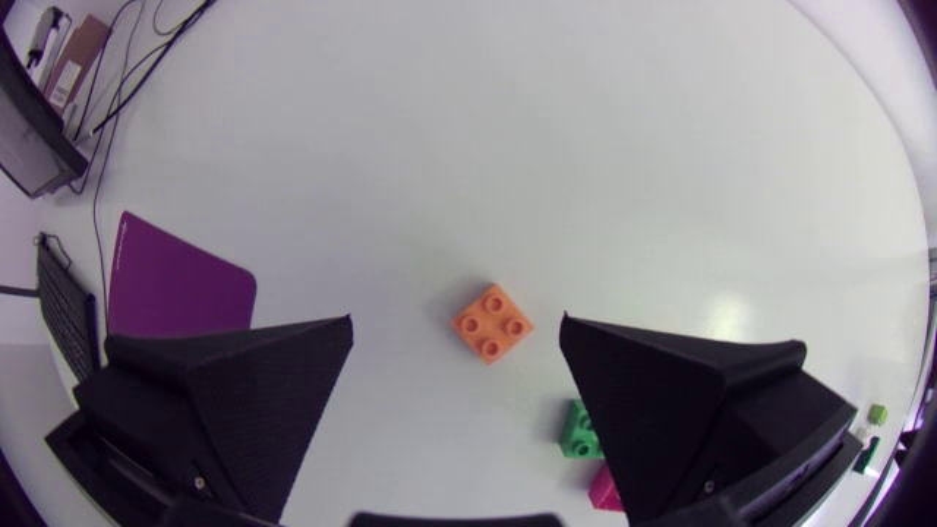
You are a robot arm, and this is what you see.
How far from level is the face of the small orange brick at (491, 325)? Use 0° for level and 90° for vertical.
1°

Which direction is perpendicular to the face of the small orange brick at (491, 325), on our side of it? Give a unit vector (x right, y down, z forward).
[-0.04, -0.06, -1.00]

